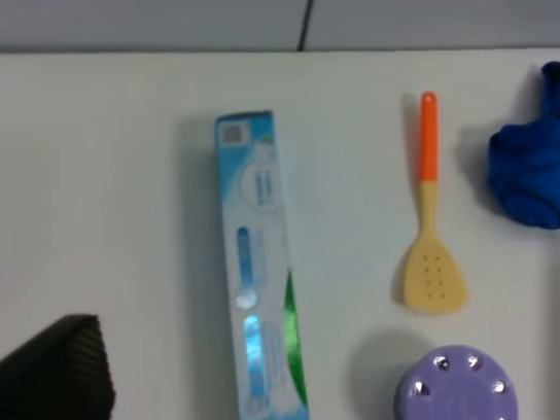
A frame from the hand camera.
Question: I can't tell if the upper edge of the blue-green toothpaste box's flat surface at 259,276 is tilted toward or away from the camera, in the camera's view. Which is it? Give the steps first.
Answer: Normal (right, down, forward): [0.08, -0.26, -0.96]
Result: Away from the camera

